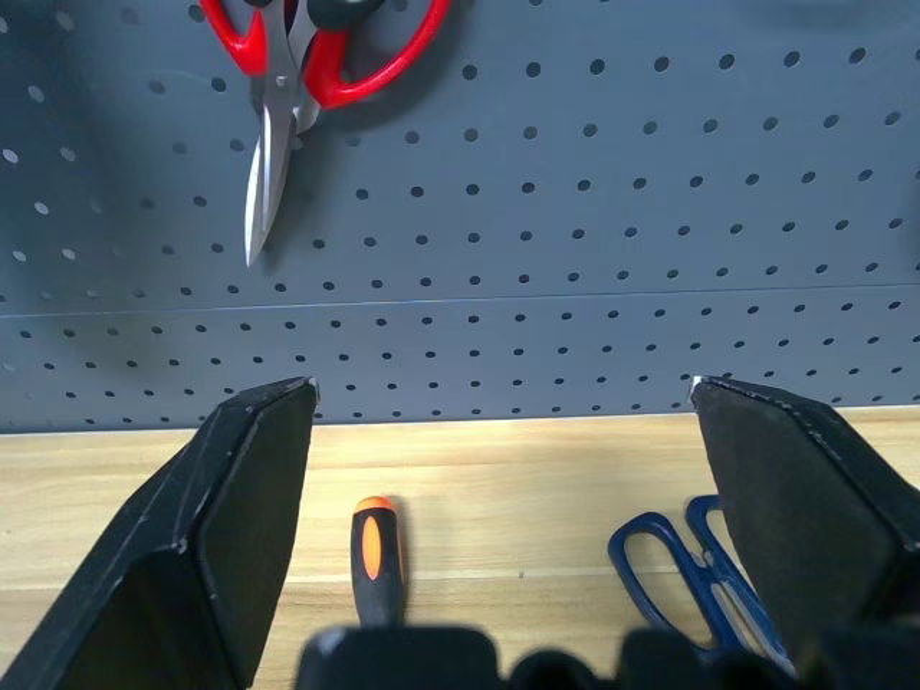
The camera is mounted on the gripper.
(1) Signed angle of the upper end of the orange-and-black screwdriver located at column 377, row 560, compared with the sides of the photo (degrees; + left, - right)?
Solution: 4
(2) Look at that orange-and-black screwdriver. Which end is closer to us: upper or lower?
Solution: The lower end
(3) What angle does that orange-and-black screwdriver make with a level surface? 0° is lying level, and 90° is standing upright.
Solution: 10°
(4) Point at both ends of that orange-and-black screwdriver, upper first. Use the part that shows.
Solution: column 373, row 497 and column 381, row 626
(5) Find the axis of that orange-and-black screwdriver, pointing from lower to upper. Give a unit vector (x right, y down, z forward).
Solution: (-0.15, -0.78, 0.61)
